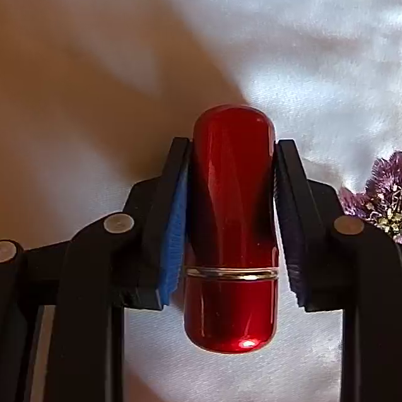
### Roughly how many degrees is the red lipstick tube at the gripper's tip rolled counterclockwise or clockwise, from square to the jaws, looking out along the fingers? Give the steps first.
Ends: upper <232, 106>; lower <229, 353>
Axis, lower to upper (right, down, forward): (0.03, -1.00, 0.08)
Fingers: (0.07, -0.61, 0.79)
Result: 1 deg CW

